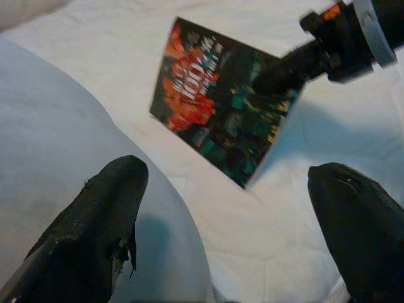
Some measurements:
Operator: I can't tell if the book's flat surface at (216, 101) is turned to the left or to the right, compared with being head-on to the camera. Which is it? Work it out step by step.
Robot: Normal (right, down, forward): [-0.65, 0.15, -0.74]
Result: left
